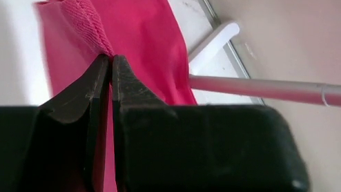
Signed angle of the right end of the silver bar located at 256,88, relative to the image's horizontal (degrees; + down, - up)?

6

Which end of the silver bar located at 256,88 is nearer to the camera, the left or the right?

Right.

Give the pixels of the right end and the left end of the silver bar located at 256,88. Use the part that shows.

340,97 and 189,81

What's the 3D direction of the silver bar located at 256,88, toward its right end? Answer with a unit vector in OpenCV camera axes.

x=0.61, y=0.10, z=-0.79

